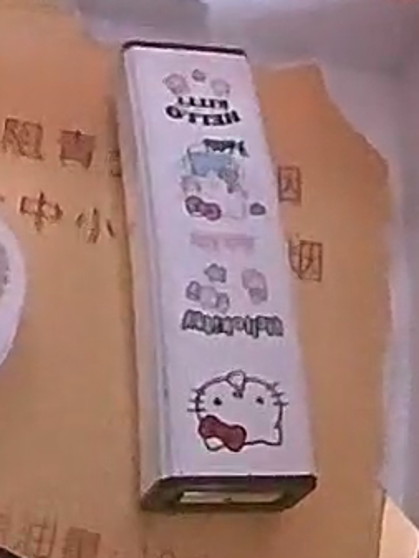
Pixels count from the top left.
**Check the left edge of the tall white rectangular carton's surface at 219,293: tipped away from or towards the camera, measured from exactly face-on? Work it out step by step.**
Normal (right, down, forward): [0.29, -0.49, -0.82]
Result: Towards

